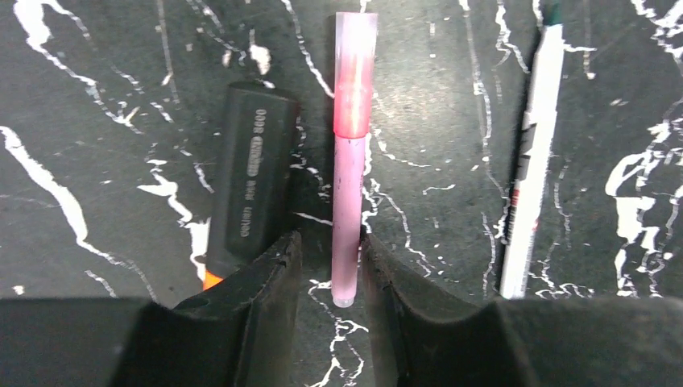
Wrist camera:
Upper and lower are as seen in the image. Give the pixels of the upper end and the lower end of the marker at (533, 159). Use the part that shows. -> (557, 1) and (510, 299)
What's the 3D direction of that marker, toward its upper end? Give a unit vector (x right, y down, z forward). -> (-0.08, -0.91, -0.41)
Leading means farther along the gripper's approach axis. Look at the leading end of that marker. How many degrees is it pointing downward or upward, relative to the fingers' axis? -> 65° upward
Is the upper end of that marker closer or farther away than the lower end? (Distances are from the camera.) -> Closer
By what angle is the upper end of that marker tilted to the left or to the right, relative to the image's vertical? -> 9° to the right
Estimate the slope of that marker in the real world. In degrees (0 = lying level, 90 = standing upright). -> 4°
